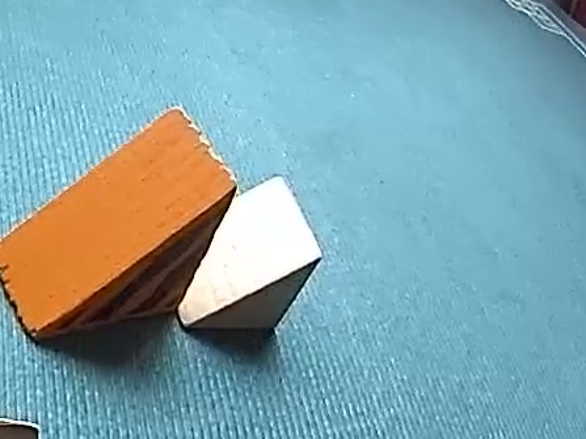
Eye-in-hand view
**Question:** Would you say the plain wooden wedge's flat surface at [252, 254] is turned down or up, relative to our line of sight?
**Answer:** up

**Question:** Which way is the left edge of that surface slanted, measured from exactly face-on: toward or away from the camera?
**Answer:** away from the camera

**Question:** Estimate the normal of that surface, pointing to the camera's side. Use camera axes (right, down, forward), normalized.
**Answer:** [-0.26, -0.54, -0.80]

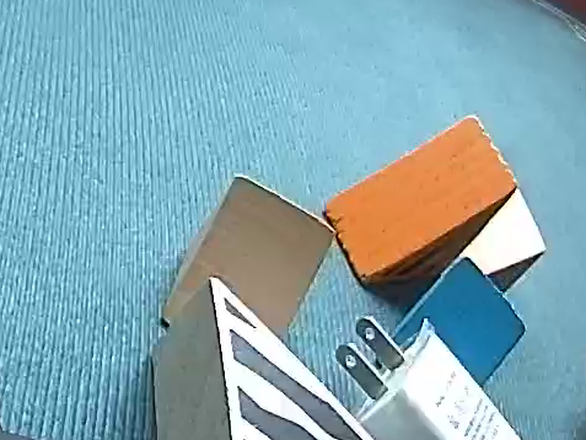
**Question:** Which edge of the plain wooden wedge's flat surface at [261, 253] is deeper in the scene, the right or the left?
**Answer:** the right edge

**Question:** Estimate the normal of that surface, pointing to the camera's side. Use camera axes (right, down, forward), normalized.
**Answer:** [0.28, 0.00, -0.96]

